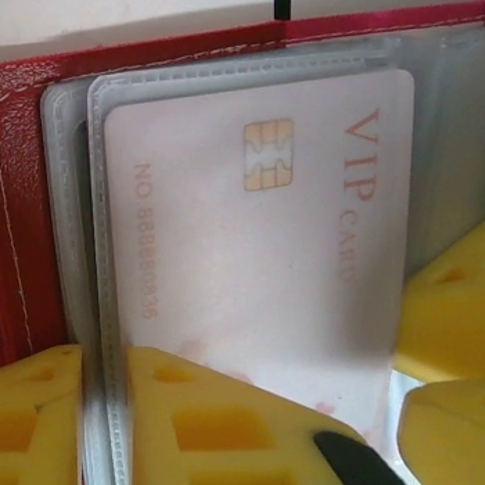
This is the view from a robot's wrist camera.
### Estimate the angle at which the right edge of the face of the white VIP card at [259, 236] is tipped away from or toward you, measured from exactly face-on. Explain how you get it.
Normal (right, down, forward): x=0.50, y=0.36, z=-0.79
Result: 34° away

